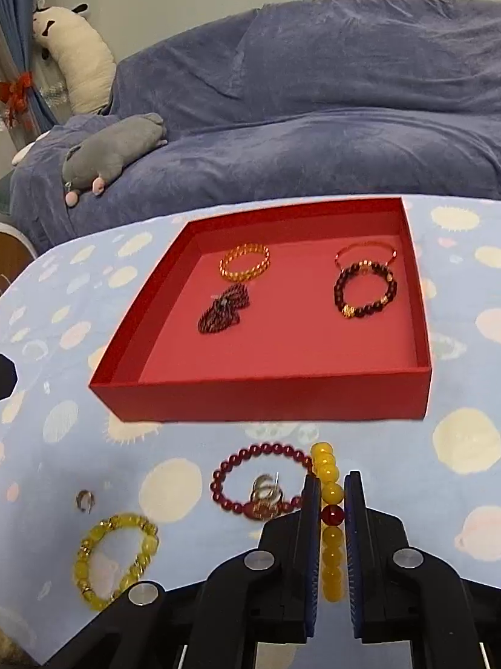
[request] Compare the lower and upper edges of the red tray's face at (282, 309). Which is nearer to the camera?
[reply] the lower edge
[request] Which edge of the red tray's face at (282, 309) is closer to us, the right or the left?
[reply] the right edge
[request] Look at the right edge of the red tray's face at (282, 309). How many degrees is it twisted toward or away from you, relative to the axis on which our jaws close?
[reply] 7° toward me
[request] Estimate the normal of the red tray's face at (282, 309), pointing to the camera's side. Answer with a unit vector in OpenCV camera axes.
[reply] [-0.28, -0.70, -0.66]
